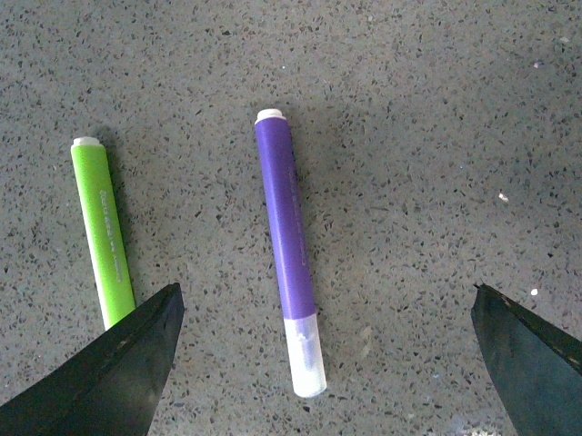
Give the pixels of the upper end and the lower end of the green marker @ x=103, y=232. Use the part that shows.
x=85, y=137 and x=121, y=325
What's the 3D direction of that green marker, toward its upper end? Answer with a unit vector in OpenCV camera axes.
x=-0.21, y=-0.98, z=0.06
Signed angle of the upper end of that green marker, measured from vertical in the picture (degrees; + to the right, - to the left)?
-11
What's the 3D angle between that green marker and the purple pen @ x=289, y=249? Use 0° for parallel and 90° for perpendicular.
4°
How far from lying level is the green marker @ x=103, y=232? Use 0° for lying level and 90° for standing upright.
2°
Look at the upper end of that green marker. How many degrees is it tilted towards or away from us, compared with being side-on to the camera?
7° away from us
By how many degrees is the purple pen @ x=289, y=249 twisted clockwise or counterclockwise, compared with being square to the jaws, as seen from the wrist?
11° counterclockwise
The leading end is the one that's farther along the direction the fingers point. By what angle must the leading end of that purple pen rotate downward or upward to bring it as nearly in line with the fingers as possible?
Turn it 56° downward
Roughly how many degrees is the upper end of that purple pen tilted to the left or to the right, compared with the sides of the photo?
8° to the left
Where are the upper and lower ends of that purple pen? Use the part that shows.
x=269, y=108 and x=311, y=397
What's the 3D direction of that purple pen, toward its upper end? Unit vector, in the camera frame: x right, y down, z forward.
x=-0.14, y=-0.99, z=0.08
